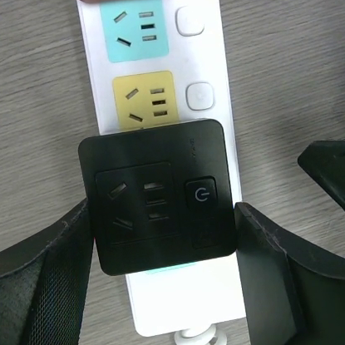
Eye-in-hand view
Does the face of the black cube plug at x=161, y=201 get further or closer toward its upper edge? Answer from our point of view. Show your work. Normal (right, down, forward): (0.06, 0.11, -0.99)
Result: closer
